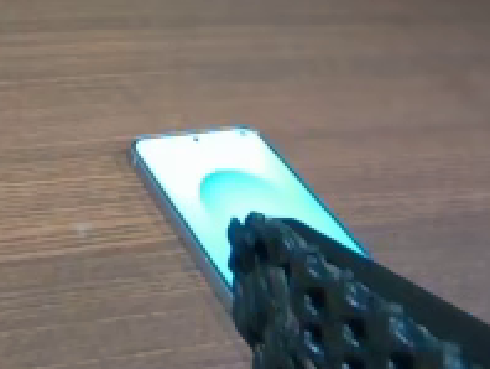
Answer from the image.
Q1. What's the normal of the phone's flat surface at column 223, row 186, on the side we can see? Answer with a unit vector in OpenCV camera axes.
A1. [0.36, -0.70, -0.62]

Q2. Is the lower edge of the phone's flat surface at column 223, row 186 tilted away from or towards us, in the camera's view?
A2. towards us

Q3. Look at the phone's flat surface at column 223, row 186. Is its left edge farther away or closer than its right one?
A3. closer

